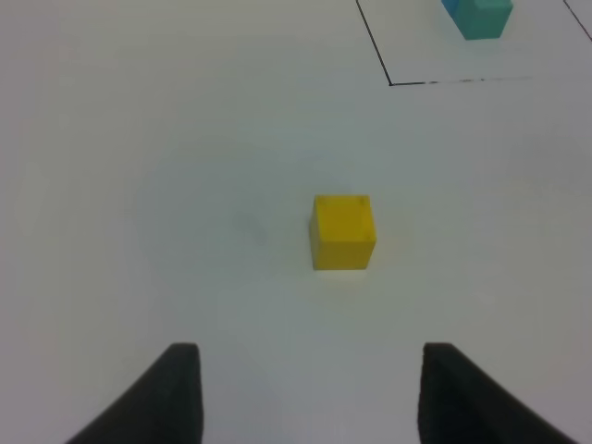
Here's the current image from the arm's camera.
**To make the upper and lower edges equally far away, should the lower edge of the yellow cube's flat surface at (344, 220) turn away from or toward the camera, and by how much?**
Turn it 34 degrees away from the camera.

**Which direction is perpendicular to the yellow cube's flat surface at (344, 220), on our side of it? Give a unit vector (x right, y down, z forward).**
x=0.02, y=-0.55, z=-0.83

